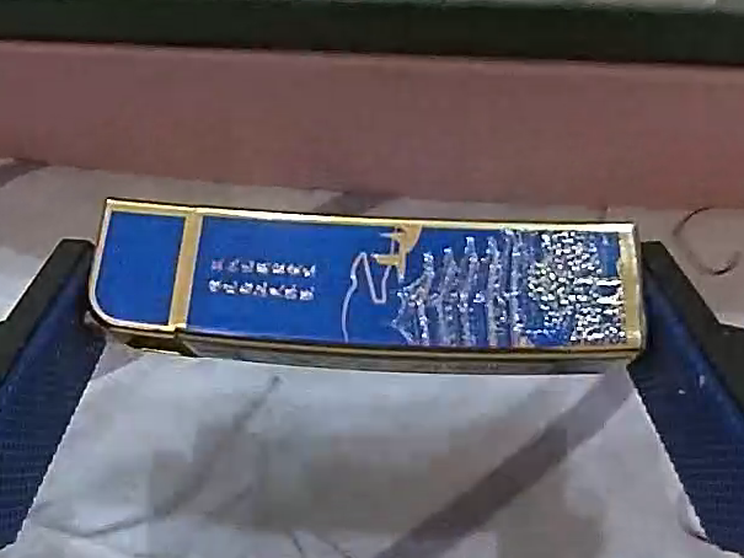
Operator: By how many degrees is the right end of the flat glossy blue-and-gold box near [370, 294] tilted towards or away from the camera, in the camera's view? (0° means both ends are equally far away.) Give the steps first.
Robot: Ends: right [649, 301]; left [93, 264]
Axis, left to right (right, down, forward): x=1.00, y=0.07, z=-0.07
Result: Towards by 4°
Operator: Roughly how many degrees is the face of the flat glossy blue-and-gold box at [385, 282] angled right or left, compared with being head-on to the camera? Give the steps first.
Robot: Normal (right, down, forward): x=-0.04, y=-0.32, z=-0.95
Result: Left by 1°
